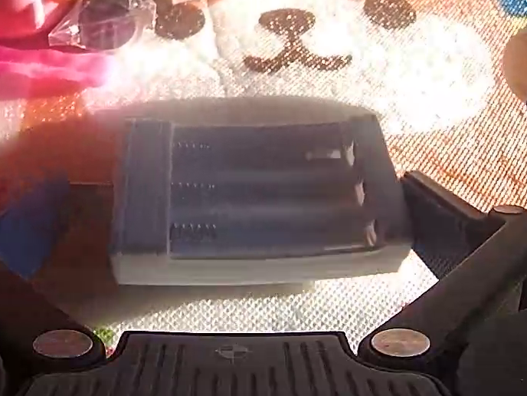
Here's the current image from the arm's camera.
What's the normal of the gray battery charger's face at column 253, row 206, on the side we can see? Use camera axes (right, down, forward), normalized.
[-0.01, -0.52, -0.85]

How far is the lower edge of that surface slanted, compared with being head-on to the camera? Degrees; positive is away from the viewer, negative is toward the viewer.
-31

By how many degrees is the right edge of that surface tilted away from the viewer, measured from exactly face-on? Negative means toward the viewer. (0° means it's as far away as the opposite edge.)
-2

